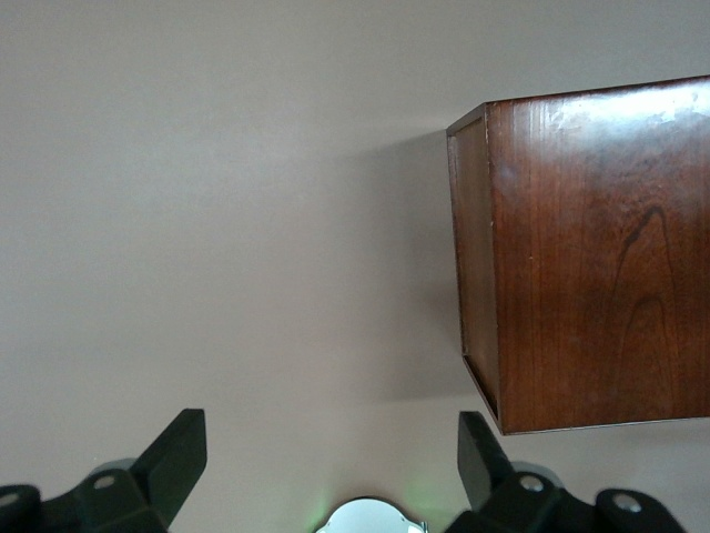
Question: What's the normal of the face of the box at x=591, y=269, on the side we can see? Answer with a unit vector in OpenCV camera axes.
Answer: (-0.04, 0.19, -0.98)

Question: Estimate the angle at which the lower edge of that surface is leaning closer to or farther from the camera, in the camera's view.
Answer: farther from the camera by 13°

